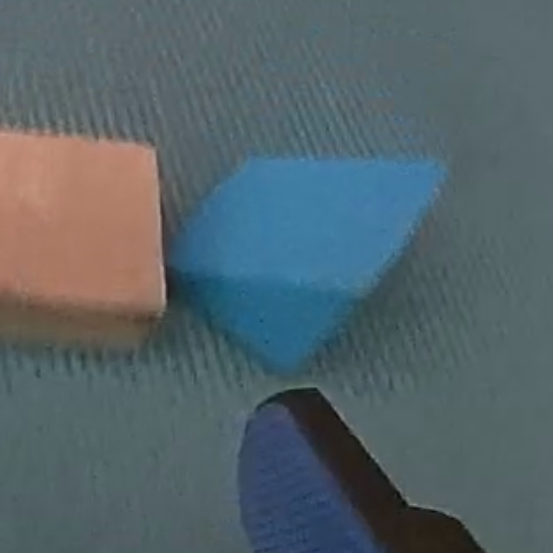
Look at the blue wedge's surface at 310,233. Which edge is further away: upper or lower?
The upper edge.
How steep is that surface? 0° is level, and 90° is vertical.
38°.
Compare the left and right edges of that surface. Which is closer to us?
The right edge.
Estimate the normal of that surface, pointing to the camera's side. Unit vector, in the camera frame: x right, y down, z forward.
x=-0.25, y=-0.68, z=-0.69
